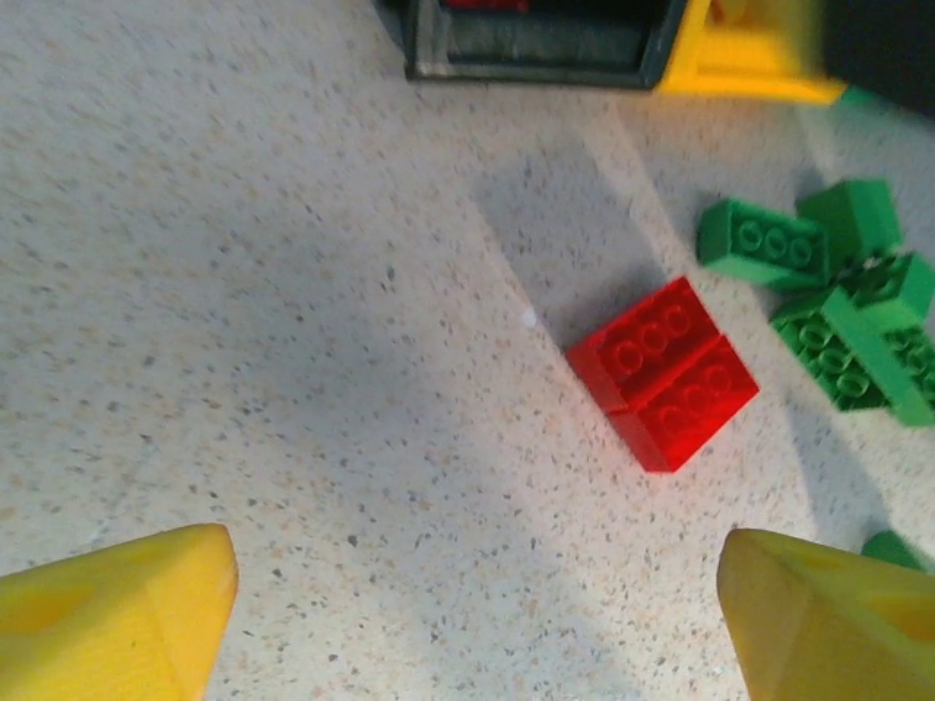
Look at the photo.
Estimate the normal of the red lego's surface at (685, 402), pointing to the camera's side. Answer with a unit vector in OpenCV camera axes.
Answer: x=0.29, y=-0.23, z=-0.93
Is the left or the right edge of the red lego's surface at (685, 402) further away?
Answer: Right
